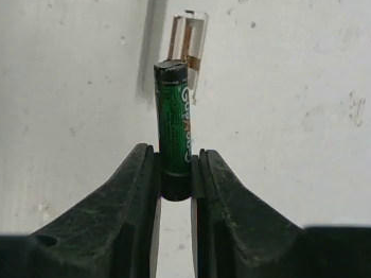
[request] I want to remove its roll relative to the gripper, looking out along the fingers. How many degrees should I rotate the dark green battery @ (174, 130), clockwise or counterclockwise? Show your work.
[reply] Ends: upper (170, 60); lower (178, 200)
Axis, lower to upper (right, down, forward): x=-0.04, y=-0.91, z=-0.41
Fingers: x=0.00, y=-0.82, z=0.57
Result: Turn it clockwise by 3 degrees.
